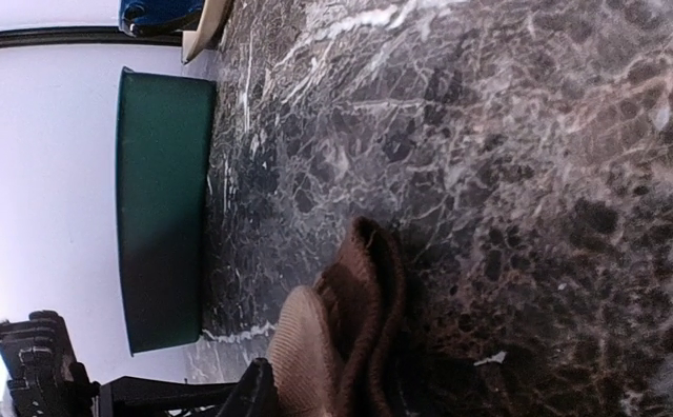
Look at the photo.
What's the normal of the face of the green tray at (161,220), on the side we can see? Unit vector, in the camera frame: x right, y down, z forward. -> [0.57, 0.35, -0.74]
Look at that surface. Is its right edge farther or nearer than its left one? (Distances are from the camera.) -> Farther.
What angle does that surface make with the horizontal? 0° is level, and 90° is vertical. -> 83°.
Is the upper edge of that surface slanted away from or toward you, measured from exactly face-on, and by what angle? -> 22° toward.
